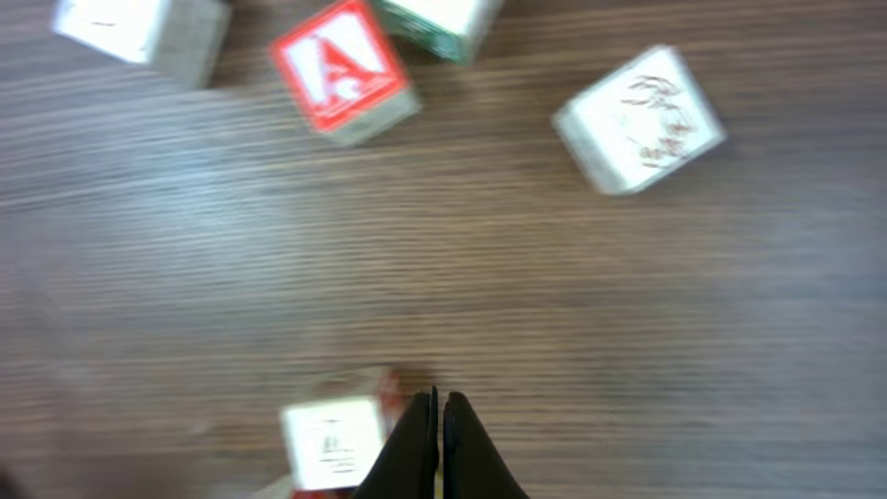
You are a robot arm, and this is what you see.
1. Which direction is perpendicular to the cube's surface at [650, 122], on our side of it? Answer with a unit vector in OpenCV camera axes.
[-0.08, 0.09, -0.99]
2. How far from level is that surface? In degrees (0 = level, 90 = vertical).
2 degrees
